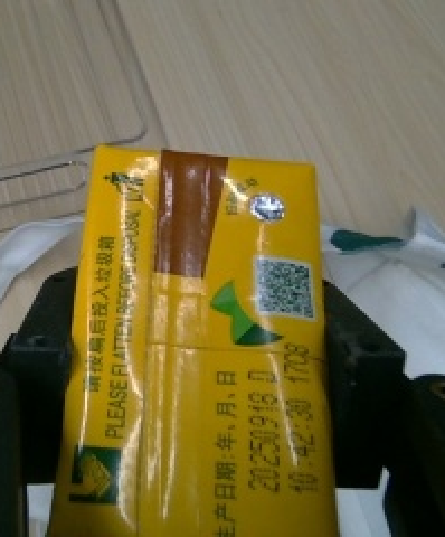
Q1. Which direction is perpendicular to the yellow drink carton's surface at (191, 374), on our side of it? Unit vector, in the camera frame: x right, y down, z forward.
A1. (0.16, -0.37, -0.91)

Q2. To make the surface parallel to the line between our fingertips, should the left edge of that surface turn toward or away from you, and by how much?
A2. 0°.

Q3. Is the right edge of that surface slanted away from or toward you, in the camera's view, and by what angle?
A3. Away from me by 6°.

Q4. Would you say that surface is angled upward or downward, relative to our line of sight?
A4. Upward.

